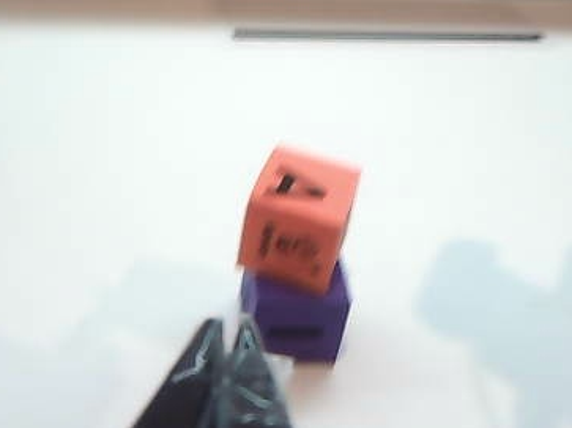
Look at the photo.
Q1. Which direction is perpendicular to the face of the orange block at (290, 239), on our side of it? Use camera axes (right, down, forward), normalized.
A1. [-0.29, 0.61, -0.74]

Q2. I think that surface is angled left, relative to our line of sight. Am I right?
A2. yes

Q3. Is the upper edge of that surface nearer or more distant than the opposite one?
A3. nearer

